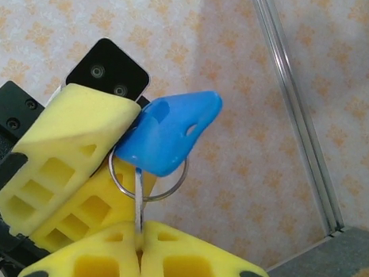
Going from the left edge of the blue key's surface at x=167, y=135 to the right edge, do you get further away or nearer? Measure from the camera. Nearer
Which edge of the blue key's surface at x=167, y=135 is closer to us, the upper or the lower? The lower edge
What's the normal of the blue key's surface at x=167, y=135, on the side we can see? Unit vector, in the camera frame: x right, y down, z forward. x=-0.73, y=-0.55, z=-0.41
